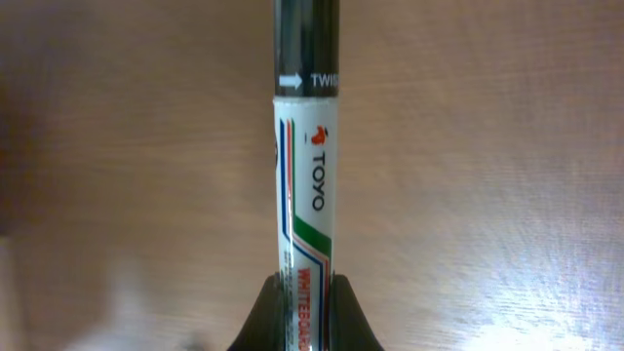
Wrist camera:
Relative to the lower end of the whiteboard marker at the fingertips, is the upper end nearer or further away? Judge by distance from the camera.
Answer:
Nearer
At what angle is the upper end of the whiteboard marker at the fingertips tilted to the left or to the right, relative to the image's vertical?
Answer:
0°
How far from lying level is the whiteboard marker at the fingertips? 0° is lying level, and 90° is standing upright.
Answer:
3°
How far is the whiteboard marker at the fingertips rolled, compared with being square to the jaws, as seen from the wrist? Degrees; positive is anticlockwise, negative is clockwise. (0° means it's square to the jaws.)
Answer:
0
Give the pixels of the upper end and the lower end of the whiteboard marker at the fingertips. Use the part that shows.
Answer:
(x=306, y=0) and (x=304, y=350)
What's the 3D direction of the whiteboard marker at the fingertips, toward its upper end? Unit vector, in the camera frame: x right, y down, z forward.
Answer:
x=0.01, y=-0.97, z=-0.25
